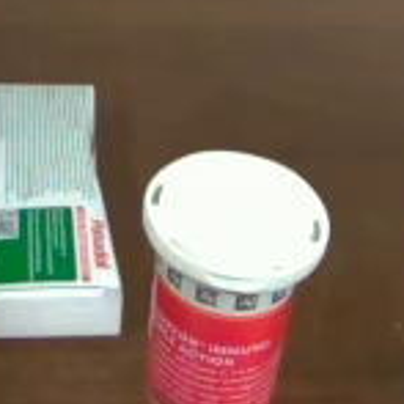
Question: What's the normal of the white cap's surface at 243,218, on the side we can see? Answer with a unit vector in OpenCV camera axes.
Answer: (0.13, -0.68, -0.73)

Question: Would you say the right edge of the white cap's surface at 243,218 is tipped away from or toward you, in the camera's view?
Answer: Away.

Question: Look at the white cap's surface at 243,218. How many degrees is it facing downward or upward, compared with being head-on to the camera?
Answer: Up by 42 degrees.

